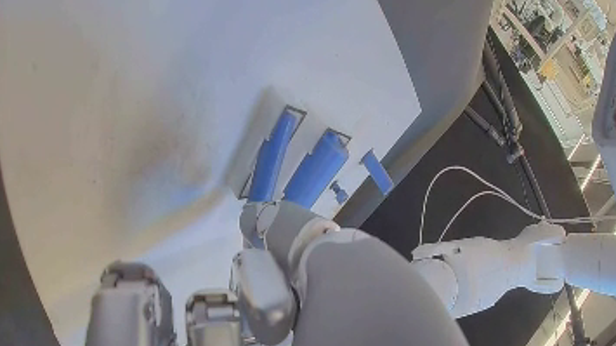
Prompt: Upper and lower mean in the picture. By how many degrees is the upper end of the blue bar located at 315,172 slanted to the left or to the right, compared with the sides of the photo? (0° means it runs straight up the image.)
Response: right by 40°

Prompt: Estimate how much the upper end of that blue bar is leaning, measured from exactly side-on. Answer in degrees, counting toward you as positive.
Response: 16

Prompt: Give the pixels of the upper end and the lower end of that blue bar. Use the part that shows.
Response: 341,140 and 289,203

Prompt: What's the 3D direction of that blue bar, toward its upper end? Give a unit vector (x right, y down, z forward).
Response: [0.68, -0.67, -0.29]

